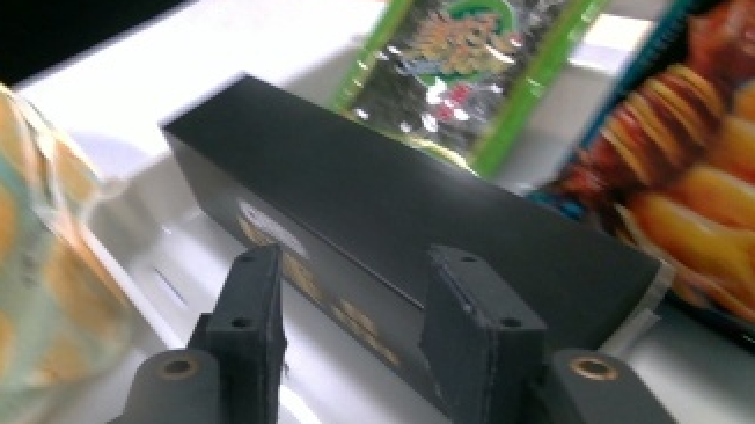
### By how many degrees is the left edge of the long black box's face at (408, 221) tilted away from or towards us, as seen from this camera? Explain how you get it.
Normal (right, down, forward): [-0.14, -0.71, -0.69]
Result: 8° away from us

